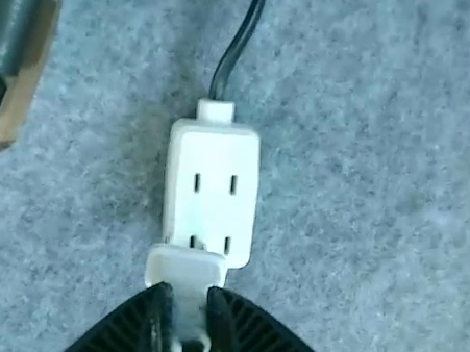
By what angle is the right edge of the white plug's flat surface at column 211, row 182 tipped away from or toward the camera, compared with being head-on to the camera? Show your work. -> Normal (right, down, forward): [0.14, 0.15, -0.98]
Result: away from the camera by 5°
